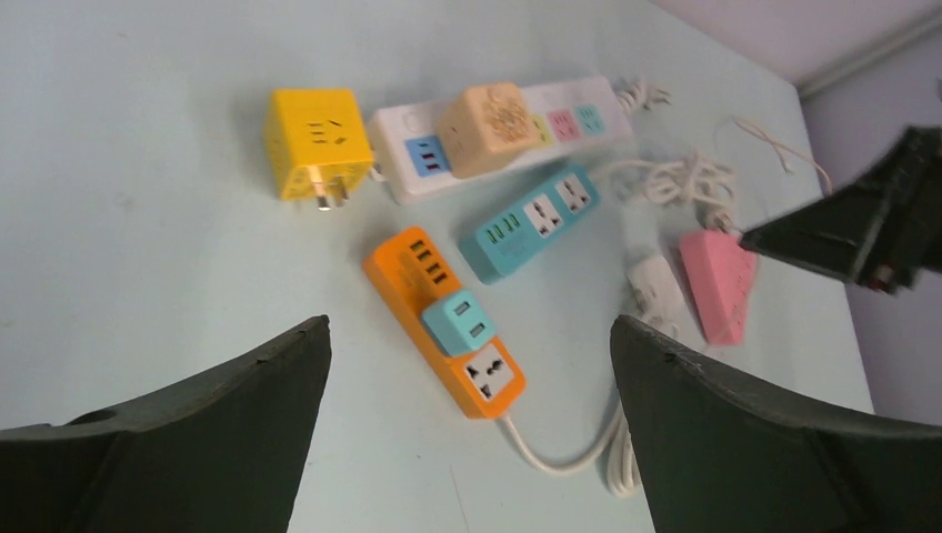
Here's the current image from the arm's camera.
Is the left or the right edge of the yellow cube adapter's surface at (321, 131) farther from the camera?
right
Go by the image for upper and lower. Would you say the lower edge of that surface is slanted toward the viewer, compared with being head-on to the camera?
yes
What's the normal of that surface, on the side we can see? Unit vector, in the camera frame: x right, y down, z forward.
(0.48, -0.26, -0.84)
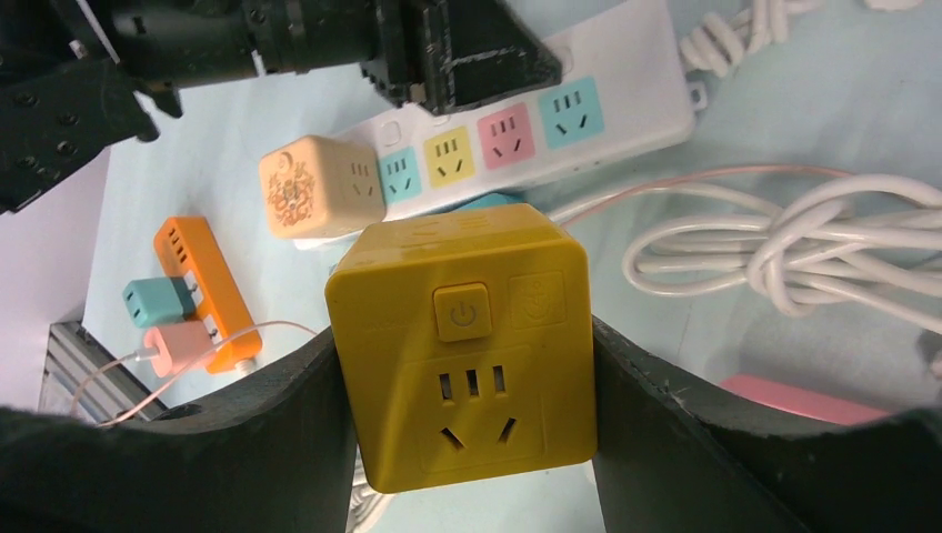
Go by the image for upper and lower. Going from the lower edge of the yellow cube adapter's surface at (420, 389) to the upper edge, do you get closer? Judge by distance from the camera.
yes
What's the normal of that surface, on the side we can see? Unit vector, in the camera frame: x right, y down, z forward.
(0.06, 0.25, -0.97)
